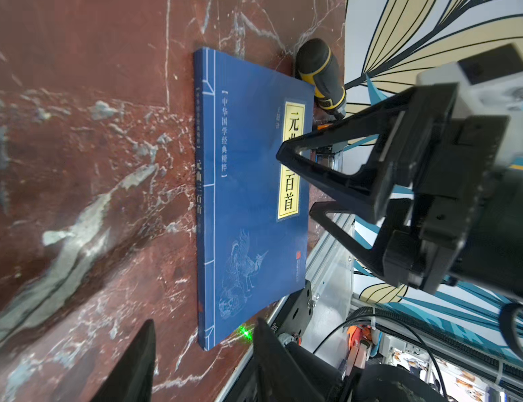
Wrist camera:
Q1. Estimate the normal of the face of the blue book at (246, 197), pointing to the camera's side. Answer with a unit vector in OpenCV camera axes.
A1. (0.81, 0.18, -0.57)

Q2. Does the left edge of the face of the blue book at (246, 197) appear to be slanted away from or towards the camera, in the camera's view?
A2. Towards

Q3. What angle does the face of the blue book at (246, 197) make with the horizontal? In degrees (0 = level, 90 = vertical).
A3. 3°

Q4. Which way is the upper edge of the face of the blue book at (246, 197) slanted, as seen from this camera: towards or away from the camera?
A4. Towards

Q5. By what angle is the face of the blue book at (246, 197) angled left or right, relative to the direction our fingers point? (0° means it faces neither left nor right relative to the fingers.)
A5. 41° right

